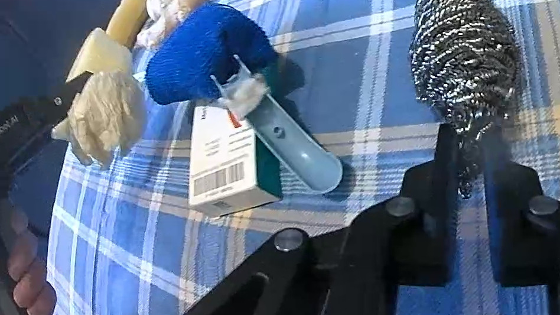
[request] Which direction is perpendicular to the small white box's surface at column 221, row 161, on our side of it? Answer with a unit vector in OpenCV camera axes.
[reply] x=-0.60, y=-0.34, z=-0.72
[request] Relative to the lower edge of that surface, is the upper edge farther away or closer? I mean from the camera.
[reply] farther away
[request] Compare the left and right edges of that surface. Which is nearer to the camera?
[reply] right
